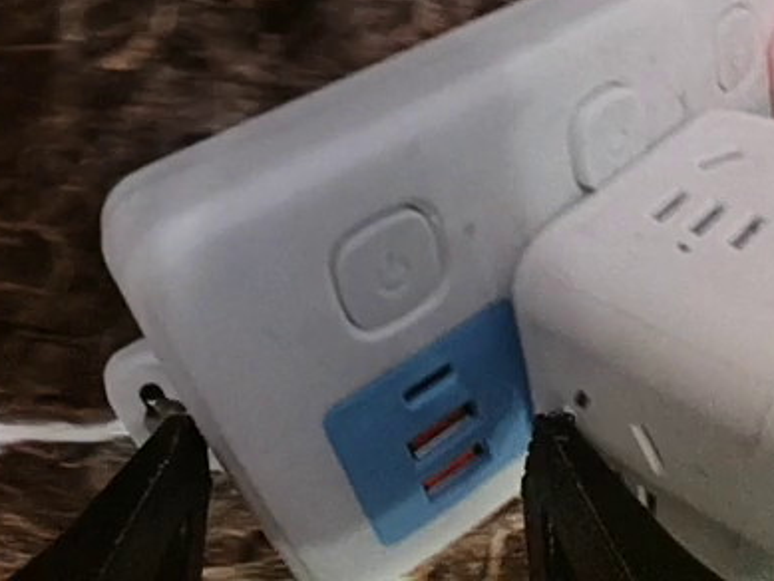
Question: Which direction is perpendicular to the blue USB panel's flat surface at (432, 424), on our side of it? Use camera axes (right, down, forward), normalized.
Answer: x=0.43, y=0.39, z=-0.82

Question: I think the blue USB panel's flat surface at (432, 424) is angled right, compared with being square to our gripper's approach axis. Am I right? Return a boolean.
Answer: true

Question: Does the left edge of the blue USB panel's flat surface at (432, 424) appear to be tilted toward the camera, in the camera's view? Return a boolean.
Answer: true

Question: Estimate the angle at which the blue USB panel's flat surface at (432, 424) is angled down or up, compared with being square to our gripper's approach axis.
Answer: up by 16°

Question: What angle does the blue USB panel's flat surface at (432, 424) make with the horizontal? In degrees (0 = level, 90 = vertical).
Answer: 5°

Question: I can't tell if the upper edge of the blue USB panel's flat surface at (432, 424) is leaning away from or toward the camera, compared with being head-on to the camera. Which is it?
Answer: toward

